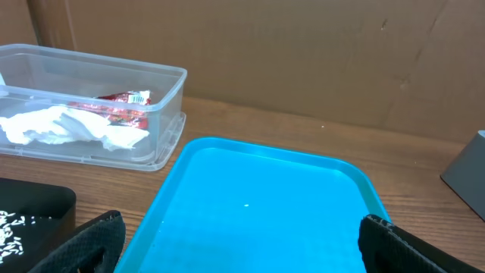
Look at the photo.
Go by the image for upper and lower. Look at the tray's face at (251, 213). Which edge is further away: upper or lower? Upper.
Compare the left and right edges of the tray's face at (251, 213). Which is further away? Right.
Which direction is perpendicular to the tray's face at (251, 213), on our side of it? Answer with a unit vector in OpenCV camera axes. (0.15, -0.85, -0.51)
